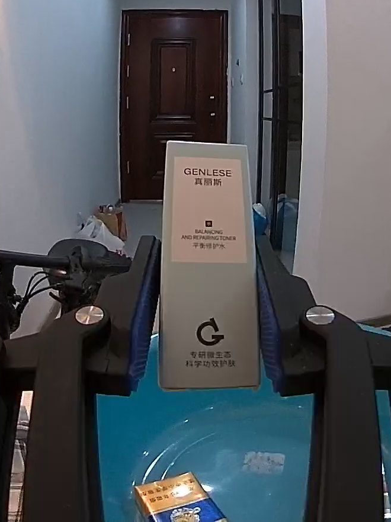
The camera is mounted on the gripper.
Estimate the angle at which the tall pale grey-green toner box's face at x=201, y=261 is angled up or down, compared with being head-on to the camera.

11° up

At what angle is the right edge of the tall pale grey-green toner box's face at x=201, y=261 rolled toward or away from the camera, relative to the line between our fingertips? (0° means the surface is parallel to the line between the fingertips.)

4° away from the camera

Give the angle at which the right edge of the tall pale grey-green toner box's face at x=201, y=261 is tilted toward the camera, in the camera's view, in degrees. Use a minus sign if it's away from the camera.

-5

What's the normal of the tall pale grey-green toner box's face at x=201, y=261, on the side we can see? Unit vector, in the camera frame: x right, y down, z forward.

x=0.07, y=-0.19, z=-0.98

